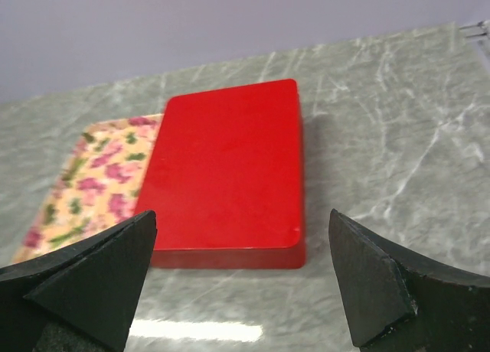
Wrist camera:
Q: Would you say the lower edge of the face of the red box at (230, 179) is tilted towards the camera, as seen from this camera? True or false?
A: True.
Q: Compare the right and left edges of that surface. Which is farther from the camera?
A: Left.
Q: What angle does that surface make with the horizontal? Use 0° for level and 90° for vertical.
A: 2 deg.
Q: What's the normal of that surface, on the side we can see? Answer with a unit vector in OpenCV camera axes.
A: x=-0.25, y=-0.56, z=-0.79
